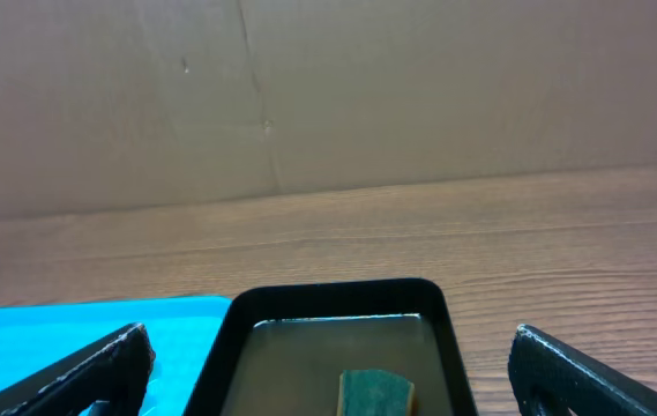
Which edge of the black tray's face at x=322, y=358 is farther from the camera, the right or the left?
left
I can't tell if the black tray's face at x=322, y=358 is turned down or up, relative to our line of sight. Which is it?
up
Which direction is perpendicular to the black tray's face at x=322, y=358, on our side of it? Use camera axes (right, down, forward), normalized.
(-0.13, -0.89, -0.44)
